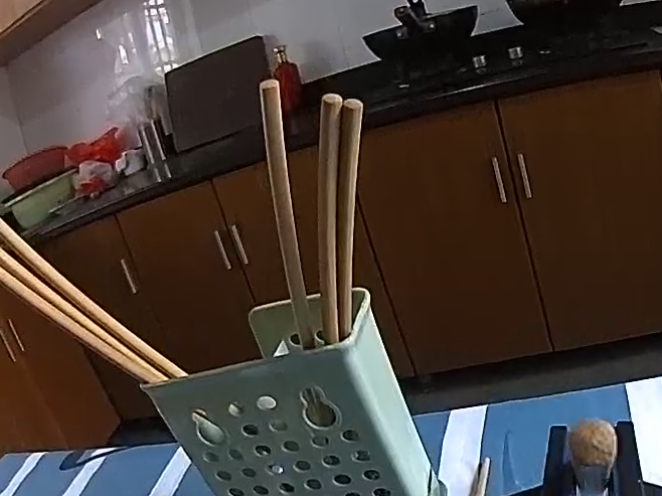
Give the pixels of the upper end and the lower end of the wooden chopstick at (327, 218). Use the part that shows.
(331, 93) and (330, 343)
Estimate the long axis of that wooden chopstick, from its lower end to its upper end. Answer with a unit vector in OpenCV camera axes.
(-0.01, -0.83, -0.55)
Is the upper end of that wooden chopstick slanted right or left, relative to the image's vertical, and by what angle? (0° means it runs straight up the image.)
0 deg
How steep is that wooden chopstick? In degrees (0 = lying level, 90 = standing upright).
65 deg
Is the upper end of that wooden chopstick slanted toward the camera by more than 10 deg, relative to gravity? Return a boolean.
true
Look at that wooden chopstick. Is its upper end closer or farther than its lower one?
closer
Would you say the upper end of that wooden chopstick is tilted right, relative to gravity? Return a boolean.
true
